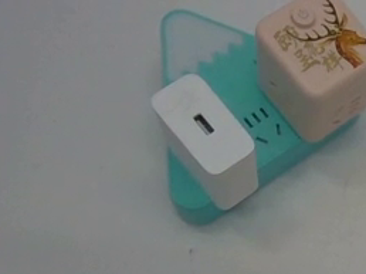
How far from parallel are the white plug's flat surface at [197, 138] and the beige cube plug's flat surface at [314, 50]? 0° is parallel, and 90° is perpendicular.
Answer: 2°
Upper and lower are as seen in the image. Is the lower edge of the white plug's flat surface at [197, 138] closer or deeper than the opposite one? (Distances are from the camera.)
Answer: closer
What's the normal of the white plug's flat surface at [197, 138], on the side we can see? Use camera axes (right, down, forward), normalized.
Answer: [-0.16, -0.42, -0.89]
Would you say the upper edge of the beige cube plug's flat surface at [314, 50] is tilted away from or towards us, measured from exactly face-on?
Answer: away from us
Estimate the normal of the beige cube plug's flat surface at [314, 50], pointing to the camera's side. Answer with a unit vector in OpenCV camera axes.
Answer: [-0.16, -0.45, -0.88]
